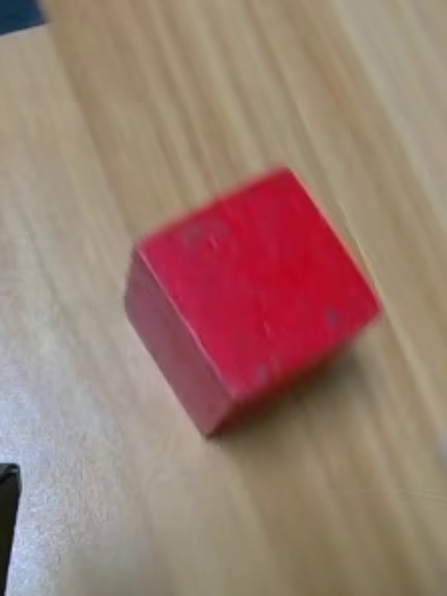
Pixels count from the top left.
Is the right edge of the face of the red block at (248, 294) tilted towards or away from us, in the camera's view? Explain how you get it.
Normal (right, down, forward): x=0.15, y=-0.38, z=-0.91
Result: Away
